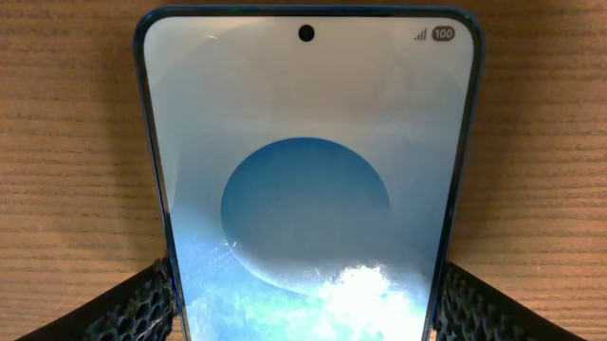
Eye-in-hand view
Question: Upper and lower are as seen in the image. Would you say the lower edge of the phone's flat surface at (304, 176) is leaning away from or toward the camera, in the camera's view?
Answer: Away

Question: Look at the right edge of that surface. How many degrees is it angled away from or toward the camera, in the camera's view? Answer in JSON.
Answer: {"direction": "toward", "degrees": 1}

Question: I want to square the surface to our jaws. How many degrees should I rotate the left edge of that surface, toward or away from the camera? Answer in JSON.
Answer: {"turn": "none", "degrees": 0}

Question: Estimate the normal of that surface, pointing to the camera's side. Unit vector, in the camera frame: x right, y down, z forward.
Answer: (-0.01, 0.35, -0.94)

